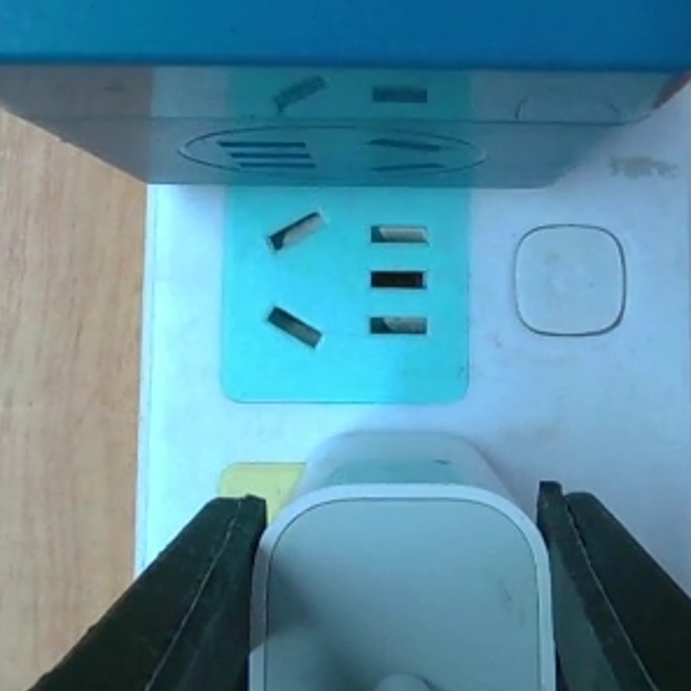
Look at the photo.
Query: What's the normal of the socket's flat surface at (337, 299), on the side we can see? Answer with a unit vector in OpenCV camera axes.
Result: x=-0.05, y=0.03, z=-1.00
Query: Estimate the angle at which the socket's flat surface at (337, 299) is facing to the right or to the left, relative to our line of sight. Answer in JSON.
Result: {"direction": "left", "degrees": 3}
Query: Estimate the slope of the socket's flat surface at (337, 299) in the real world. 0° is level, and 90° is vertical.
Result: 0°
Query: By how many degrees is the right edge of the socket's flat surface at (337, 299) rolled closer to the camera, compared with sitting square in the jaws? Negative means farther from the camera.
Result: -1
